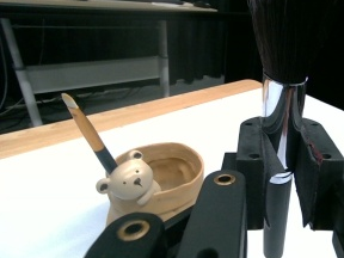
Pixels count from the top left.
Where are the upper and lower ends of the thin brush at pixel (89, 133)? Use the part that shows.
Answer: (63, 93) and (113, 169)
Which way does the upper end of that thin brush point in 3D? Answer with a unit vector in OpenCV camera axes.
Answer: (-0.23, -0.72, -0.66)
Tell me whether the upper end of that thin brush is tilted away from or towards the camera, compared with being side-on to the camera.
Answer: towards the camera
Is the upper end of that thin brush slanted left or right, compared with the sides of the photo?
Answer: left
